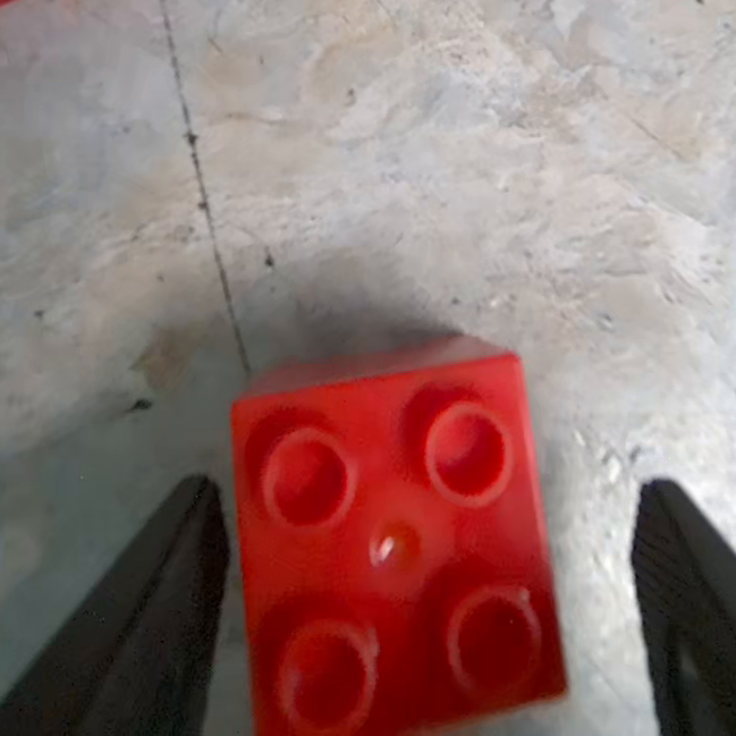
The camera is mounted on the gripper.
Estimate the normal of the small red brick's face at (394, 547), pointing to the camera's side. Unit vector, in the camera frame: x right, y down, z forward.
[0.02, 0.12, -0.99]
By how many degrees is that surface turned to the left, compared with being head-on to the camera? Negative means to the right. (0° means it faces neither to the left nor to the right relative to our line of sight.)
-3
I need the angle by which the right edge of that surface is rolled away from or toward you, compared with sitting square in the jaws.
Away by 5°
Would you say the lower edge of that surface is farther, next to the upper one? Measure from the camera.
Yes
